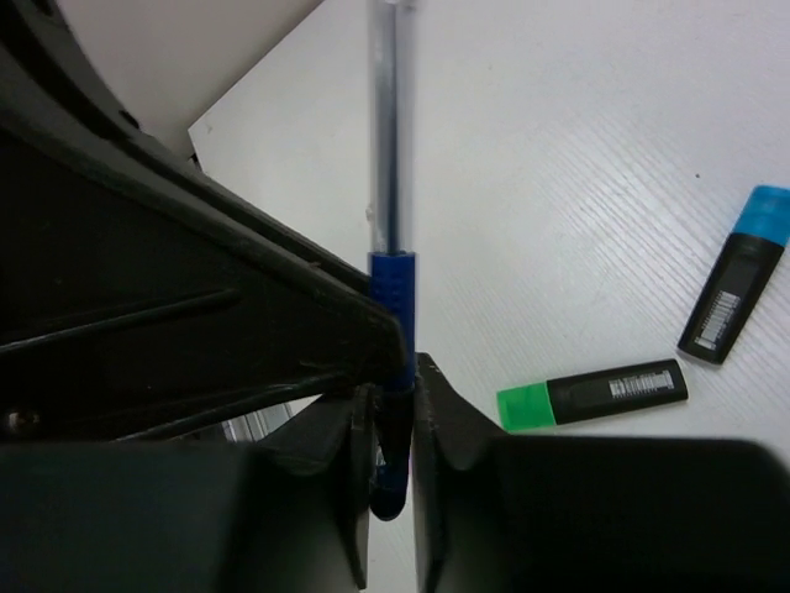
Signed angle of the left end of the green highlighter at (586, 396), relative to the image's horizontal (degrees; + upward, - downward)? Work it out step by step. Ends: left (499, 413); right (683, 378)
Result: -11
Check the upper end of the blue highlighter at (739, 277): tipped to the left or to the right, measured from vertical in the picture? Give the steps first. Ends: upper (783, 188); lower (698, 358)
Result: right
